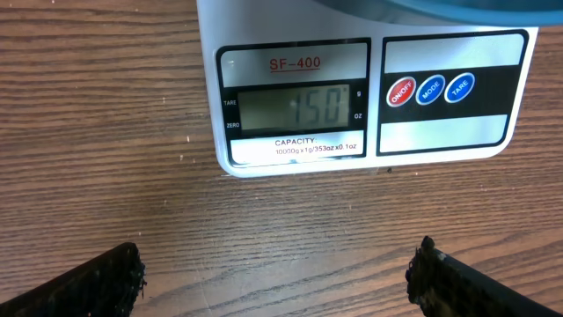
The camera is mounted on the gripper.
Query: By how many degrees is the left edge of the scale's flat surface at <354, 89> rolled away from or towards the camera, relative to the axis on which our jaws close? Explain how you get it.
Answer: Normal (right, down, forward): (0.06, 0.34, -0.94)
Line between the fingertips: (1.00, 0.01, 0.00)
Result: 4 deg towards
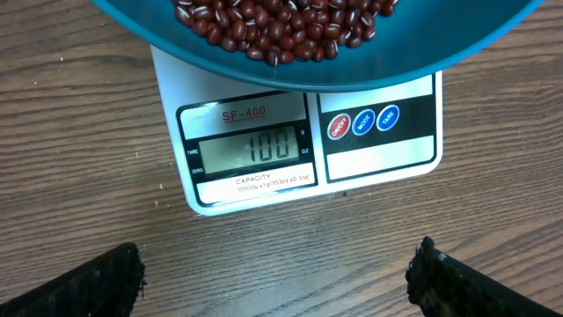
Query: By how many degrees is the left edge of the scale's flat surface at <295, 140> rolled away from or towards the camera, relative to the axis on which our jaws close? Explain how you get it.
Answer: Normal (right, down, forward): (0.12, 0.23, -0.97)
Line between the fingertips: (1.00, 0.01, 0.00)
Result: 7 deg towards
